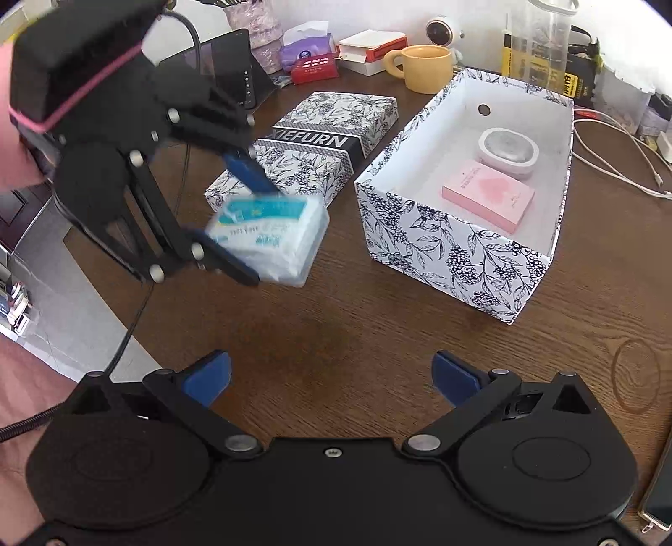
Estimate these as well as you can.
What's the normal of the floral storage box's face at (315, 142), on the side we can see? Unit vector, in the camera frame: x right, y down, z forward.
x=-0.21, y=-0.53, z=-0.82

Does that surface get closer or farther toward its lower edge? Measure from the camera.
Closer.

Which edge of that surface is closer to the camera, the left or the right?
The right edge.

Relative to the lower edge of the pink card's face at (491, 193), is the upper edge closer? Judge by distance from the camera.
No.

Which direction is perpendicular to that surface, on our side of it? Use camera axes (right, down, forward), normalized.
x=-0.21, y=-0.50, z=-0.84

